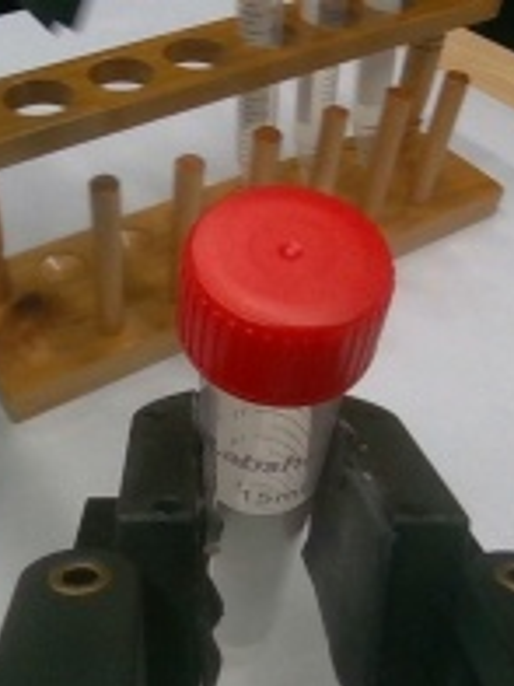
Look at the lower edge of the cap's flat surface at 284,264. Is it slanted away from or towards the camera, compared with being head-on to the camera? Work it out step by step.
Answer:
Normal (right, down, forward): x=0.07, y=-0.62, z=-0.78
Result: Towards the camera
